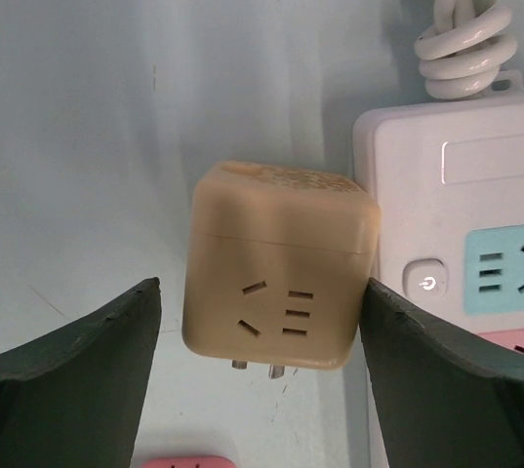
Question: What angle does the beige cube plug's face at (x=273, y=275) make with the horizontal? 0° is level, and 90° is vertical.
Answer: 3 deg

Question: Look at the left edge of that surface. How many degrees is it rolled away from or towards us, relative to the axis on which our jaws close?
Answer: 0 deg

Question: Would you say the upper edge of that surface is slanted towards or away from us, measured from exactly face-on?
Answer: Towards

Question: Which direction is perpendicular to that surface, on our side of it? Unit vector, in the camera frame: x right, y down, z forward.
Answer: x=0.00, y=0.26, z=-0.97

